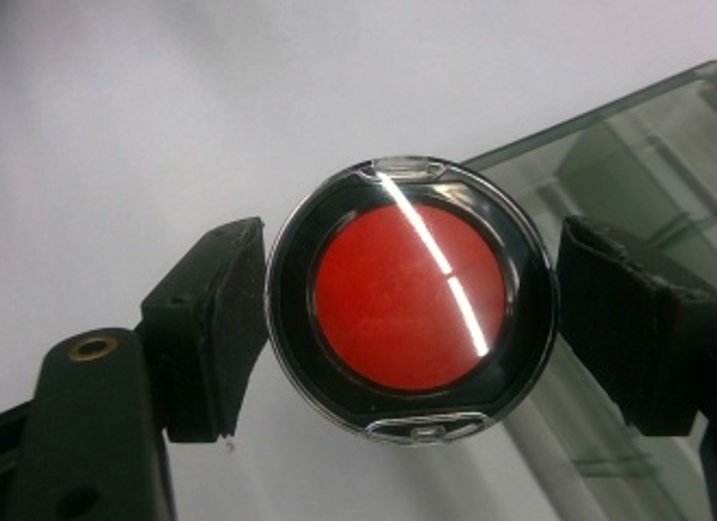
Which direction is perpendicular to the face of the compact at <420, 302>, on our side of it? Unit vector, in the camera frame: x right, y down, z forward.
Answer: (-0.05, -0.19, -0.98)
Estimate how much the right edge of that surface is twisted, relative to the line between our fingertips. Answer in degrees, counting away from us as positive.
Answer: -1
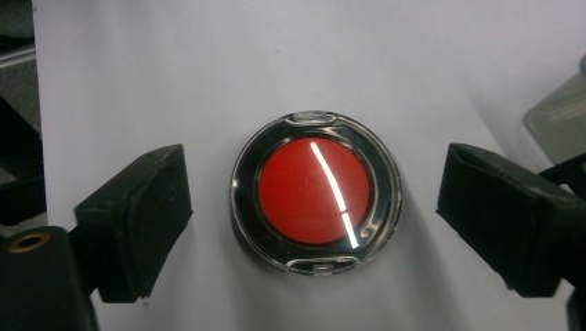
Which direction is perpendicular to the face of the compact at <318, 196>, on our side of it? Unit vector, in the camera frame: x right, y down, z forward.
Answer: (0.00, -0.33, -0.94)
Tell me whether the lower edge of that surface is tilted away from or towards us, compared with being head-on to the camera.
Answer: towards us
